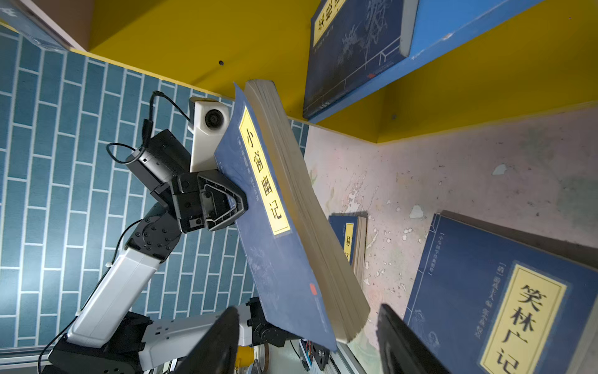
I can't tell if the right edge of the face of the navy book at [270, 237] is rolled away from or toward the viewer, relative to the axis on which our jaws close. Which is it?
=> toward the viewer
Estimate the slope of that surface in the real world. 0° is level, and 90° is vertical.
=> 29 degrees
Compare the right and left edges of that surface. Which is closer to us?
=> the right edge
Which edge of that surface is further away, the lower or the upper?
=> the lower edge
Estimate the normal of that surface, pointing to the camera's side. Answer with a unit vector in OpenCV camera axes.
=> [-0.79, 0.20, -0.58]
